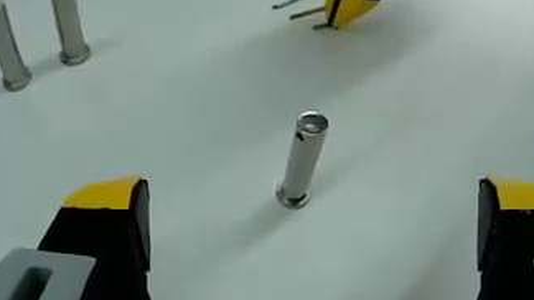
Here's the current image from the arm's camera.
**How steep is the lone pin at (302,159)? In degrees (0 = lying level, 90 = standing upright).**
89°

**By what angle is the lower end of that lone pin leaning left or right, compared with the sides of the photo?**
16° left

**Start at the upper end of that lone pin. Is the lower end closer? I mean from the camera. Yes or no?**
No

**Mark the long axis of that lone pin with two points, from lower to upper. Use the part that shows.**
(288,207) and (316,111)

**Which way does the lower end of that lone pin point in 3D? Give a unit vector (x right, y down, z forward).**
(-0.10, 0.60, 0.79)

